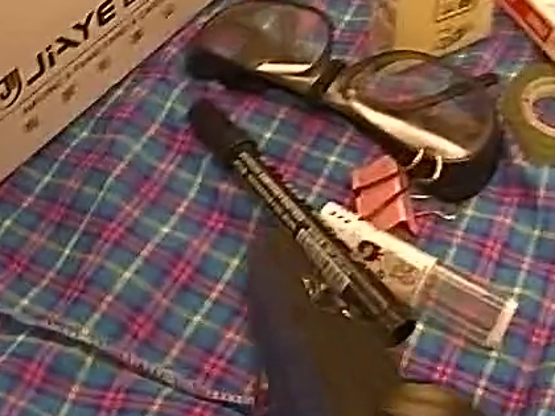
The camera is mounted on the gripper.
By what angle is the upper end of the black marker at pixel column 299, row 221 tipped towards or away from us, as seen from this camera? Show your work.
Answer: Ends: upper column 193, row 103; lower column 403, row 340
Axis, lower to upper (right, down, forward): (-0.55, -0.62, 0.56)
Result: 33 deg away from us
